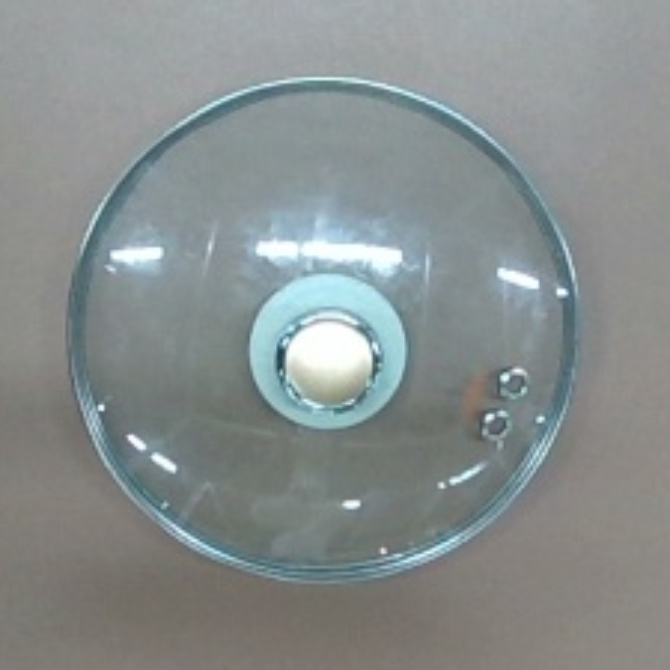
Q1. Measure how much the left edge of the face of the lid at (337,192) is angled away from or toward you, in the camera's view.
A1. toward by 2°

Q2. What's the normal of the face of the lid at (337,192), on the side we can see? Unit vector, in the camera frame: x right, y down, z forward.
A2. x=0.03, y=0.15, z=-0.99

